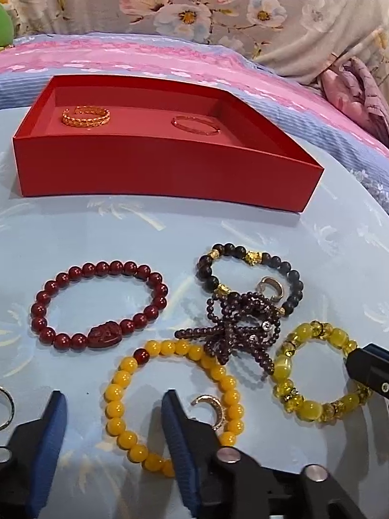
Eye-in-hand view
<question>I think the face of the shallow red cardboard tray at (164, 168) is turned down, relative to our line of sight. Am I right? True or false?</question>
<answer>True.</answer>
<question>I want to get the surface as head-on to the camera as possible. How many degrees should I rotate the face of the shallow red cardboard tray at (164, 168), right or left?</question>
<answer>Turn it 12° left.</answer>
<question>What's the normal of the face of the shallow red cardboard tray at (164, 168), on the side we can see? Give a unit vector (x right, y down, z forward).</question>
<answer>[0.21, 0.73, -0.64]</answer>
